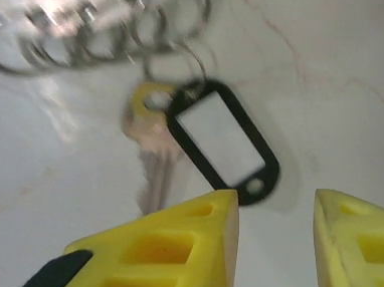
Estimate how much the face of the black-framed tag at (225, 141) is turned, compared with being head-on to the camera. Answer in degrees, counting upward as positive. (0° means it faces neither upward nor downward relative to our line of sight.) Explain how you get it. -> Normal (right, down, forward): [-0.01, 0.48, -0.88]
Result: -29
